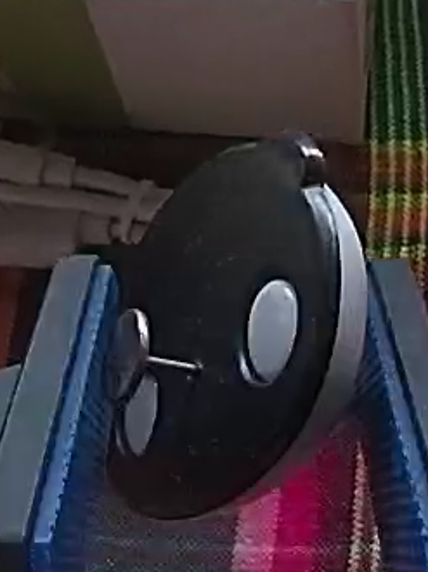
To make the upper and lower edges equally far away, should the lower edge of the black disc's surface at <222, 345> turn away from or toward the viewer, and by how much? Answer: Turn it 8° away from the viewer
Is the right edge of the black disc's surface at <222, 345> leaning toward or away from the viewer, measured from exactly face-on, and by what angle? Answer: 51° toward
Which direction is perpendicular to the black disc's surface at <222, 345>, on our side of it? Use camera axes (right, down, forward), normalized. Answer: [-0.78, -0.12, -0.61]
